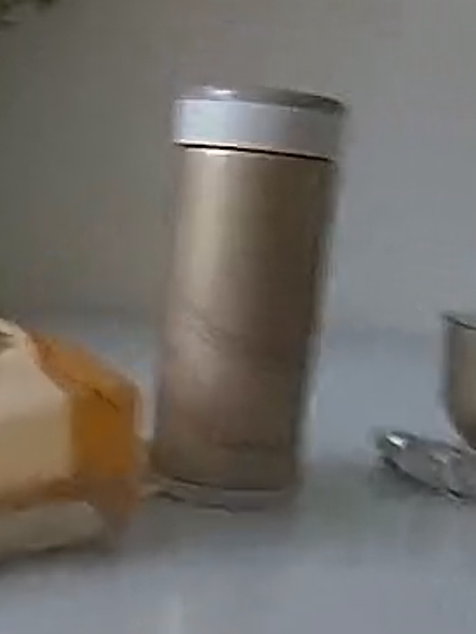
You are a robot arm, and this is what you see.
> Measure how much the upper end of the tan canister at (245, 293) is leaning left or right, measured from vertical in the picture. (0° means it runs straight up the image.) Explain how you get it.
Ends: upper (275, 88); lower (216, 502)
Result: 8° right
